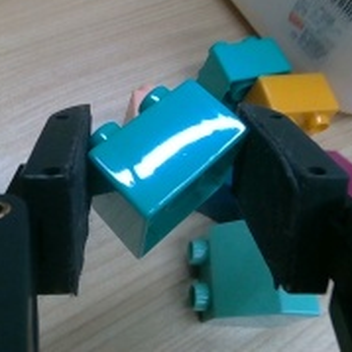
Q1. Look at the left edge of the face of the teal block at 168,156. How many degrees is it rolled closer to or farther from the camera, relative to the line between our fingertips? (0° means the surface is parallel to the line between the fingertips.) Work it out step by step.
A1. Normal (right, down, forward): (0.13, -0.36, -0.92)
Line between the fingertips: (0.99, -0.01, 0.12)
Result: 1 degree closer

